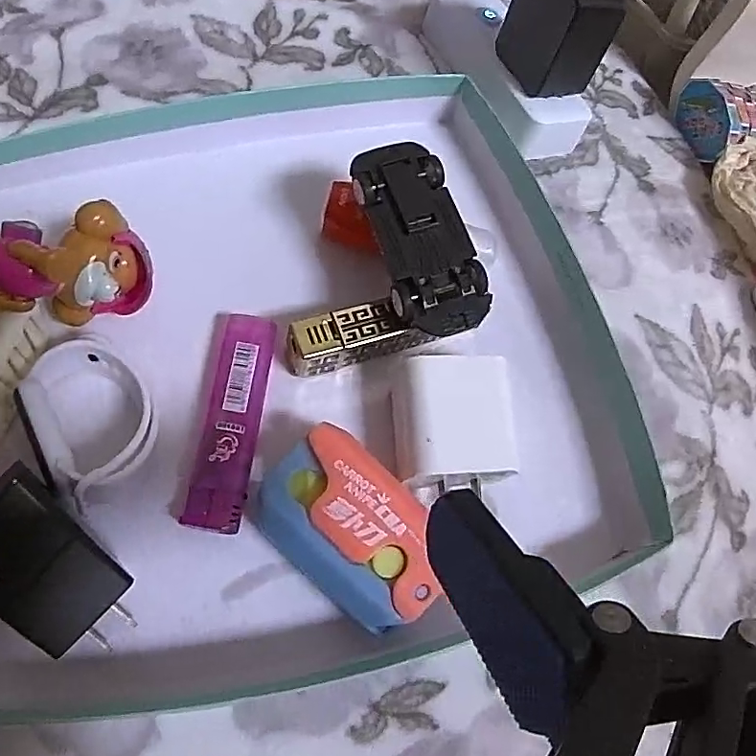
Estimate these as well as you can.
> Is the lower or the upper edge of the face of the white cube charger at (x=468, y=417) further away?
the upper edge
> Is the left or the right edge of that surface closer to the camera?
the left edge
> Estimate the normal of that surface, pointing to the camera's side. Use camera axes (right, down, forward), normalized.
[0.22, -0.35, -0.91]
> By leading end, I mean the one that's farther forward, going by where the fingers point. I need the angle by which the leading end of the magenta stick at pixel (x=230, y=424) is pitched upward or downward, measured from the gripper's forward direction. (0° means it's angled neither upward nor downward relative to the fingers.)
49 degrees upward
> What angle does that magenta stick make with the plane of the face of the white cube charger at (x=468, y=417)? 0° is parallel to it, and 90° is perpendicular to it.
1 degree
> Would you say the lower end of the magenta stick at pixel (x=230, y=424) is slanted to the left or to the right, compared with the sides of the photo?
to the left
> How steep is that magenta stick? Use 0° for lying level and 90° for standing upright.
0 degrees
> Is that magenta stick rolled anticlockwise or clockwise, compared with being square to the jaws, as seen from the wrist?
clockwise
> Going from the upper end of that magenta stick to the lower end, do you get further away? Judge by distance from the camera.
no
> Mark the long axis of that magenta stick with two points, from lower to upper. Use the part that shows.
(x=212, y=532) and (x=247, y=314)
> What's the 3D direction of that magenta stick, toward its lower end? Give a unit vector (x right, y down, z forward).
[-0.04, 0.93, -0.38]
